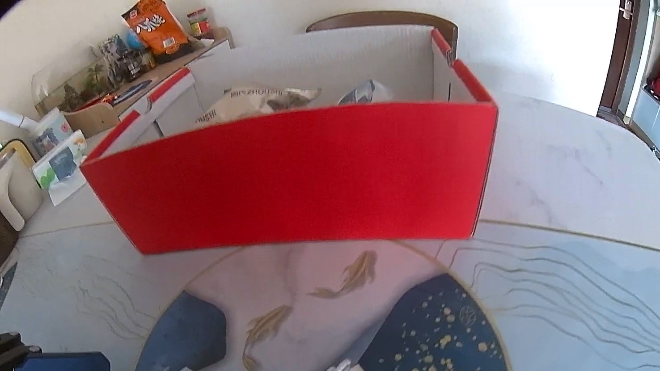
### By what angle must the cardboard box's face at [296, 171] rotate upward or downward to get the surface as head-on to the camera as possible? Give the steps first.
Normal (right, down, forward): [-0.09, 0.67, -0.74]
Result: Turn it 40 degrees up.

